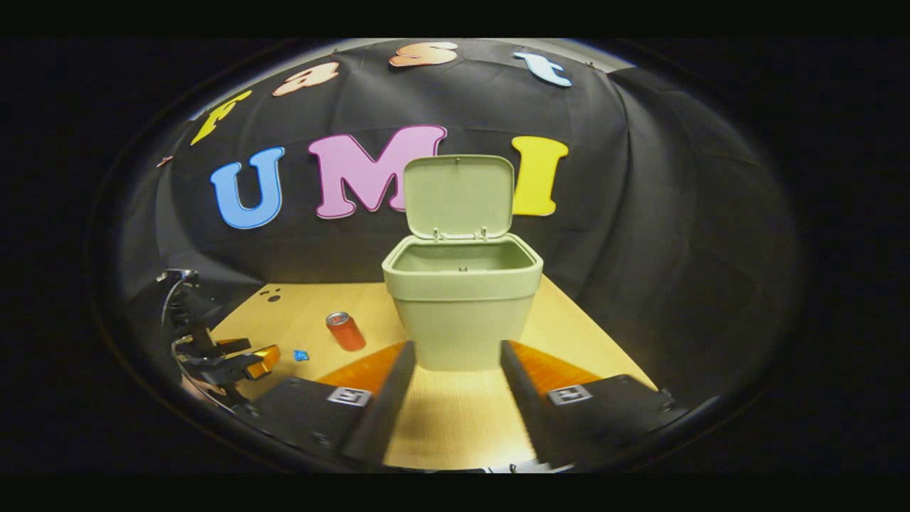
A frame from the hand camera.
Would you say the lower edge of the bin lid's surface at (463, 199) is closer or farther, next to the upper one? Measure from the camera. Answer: Farther.
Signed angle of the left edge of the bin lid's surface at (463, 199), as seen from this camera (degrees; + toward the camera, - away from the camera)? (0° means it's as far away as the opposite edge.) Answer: 5
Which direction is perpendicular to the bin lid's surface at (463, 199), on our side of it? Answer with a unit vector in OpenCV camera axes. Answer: x=0.06, y=0.45, z=-0.89
